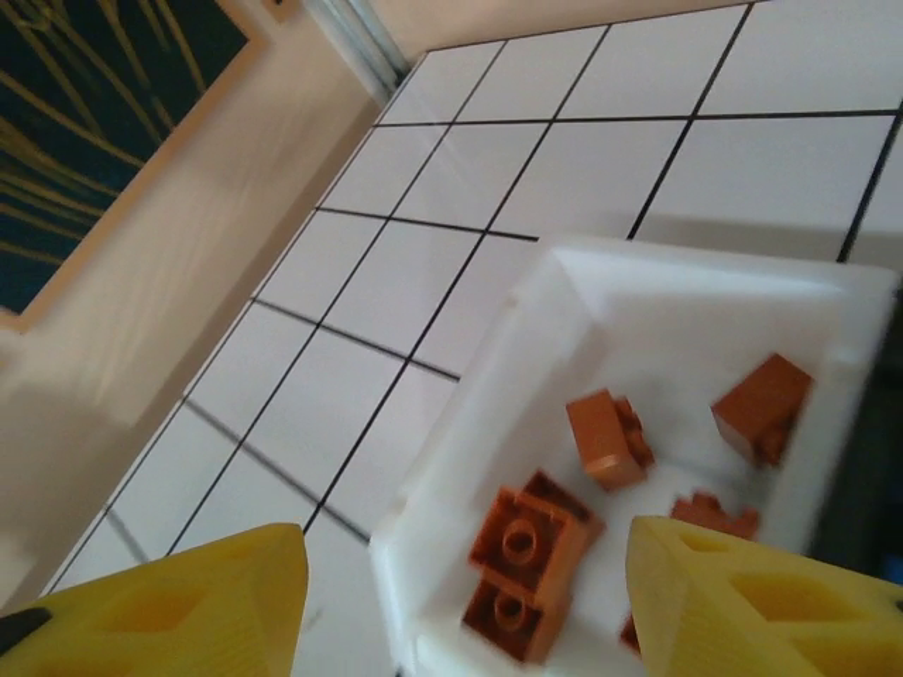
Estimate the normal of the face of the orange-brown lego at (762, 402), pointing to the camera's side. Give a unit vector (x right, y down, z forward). (-0.52, -0.49, -0.70)
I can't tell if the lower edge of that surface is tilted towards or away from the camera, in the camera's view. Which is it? towards the camera
